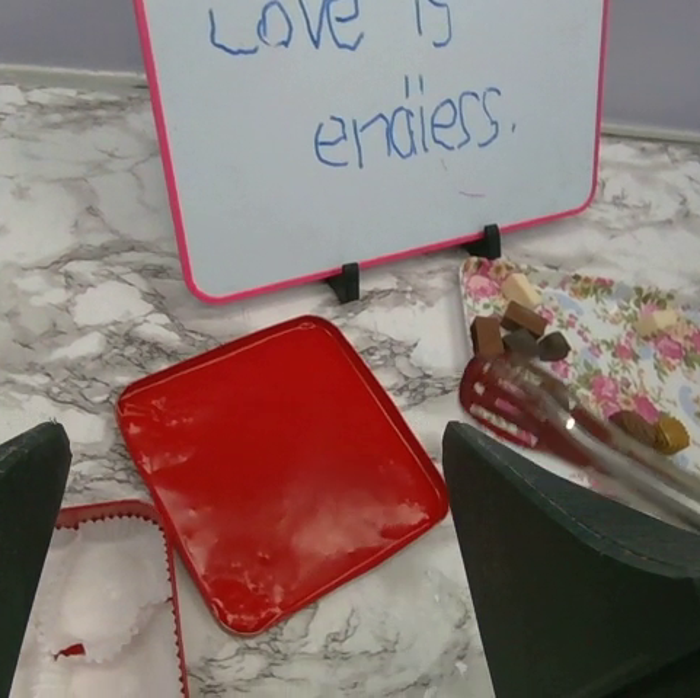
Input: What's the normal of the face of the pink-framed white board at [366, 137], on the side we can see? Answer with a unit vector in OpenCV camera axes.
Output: [0.51, 0.28, -0.81]
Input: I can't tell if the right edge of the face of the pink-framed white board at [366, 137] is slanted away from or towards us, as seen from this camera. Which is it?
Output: Away
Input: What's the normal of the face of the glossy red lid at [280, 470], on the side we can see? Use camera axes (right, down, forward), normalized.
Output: [0.29, -0.51, -0.81]
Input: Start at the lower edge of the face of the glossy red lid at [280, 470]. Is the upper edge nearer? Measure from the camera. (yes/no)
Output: No
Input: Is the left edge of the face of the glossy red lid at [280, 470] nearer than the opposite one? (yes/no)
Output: Yes
